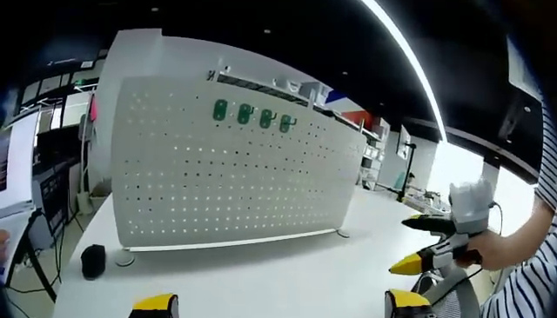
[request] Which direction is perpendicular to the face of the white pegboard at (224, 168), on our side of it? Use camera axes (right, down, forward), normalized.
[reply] x=0.50, y=0.18, z=-0.85
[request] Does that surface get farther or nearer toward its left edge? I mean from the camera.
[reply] nearer
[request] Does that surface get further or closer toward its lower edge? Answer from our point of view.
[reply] further
